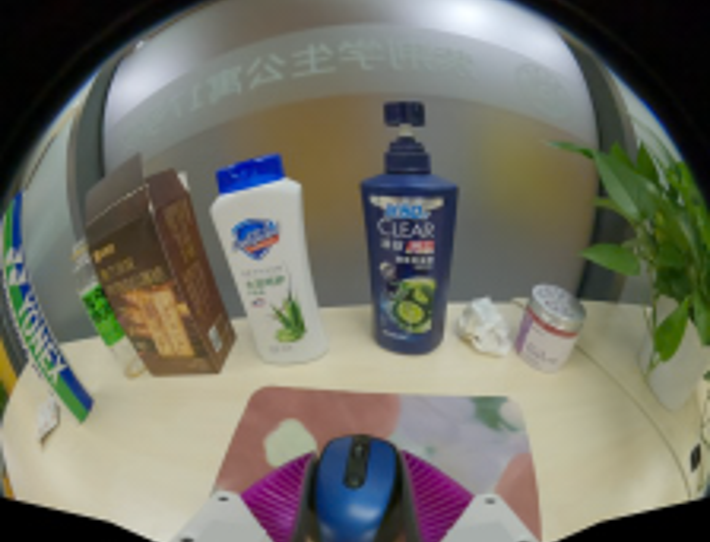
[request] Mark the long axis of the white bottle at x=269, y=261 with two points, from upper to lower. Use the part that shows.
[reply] x=249, y=160 and x=296, y=363
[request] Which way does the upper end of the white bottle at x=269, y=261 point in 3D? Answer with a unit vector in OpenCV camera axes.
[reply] (-0.08, -0.91, -0.41)
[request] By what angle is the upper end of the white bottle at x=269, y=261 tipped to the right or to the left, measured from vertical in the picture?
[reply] to the left by 13 deg
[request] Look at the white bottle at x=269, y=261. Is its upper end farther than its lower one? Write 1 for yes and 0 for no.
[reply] 0
